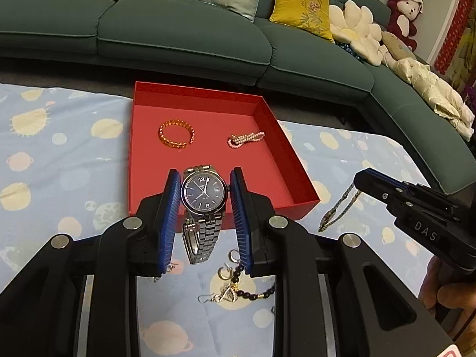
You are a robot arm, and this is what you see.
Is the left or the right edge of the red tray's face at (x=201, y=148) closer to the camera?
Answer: left
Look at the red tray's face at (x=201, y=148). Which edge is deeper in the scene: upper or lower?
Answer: upper
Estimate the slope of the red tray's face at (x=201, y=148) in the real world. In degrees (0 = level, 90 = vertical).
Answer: 1°
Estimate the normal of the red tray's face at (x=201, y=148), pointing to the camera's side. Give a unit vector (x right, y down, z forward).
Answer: (0.34, -0.59, -0.73)
